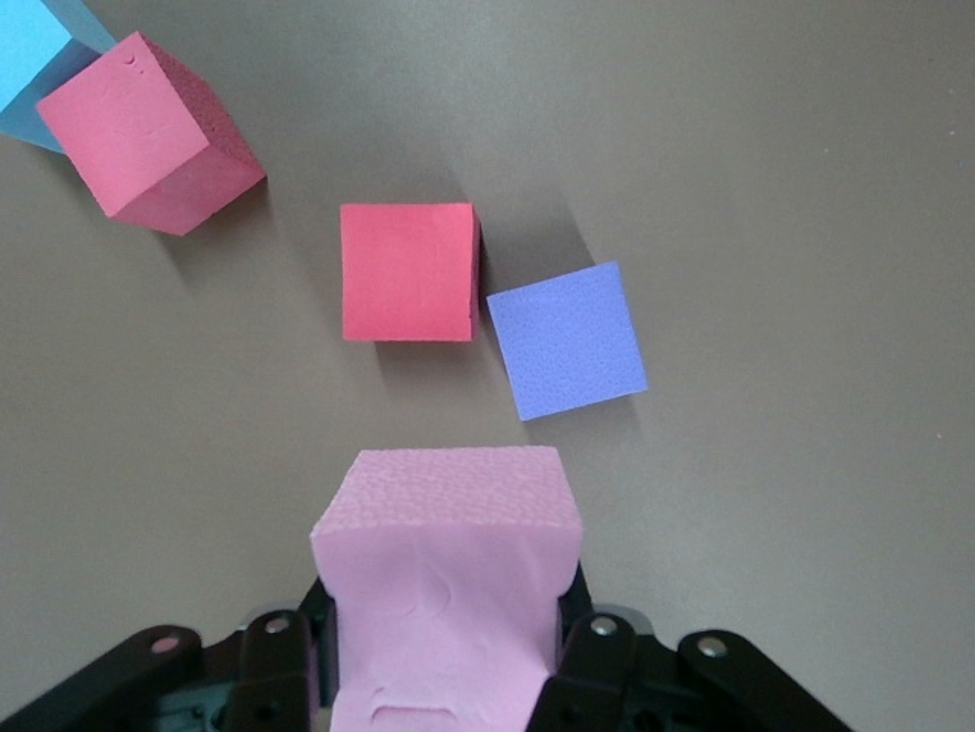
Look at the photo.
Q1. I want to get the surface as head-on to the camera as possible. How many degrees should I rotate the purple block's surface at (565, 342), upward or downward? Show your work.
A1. Normal (right, down, forward): x=-0.04, y=0.11, z=-0.99
Result: Turn it 4 degrees upward

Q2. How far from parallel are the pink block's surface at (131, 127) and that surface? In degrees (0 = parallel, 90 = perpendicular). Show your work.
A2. Normal (right, down, forward): x=-0.04, y=0.09, z=-1.00
Other normal: x=-0.04, y=0.11, z=-0.99
Result: 1 degree

